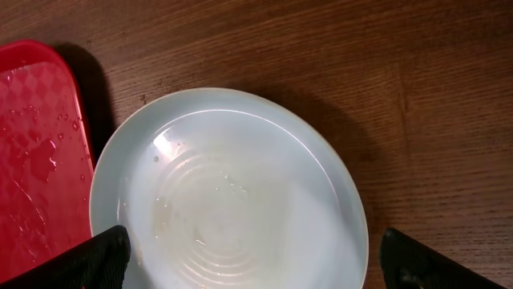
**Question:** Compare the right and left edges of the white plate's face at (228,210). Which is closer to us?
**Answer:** Right.

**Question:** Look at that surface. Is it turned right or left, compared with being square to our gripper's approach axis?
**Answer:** Left.

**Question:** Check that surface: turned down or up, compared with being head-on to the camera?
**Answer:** Down.

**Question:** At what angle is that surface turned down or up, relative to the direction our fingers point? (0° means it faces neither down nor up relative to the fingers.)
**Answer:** 16° up.

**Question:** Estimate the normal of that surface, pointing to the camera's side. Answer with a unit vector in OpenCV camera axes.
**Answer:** x=-0.23, y=0.14, z=-0.96

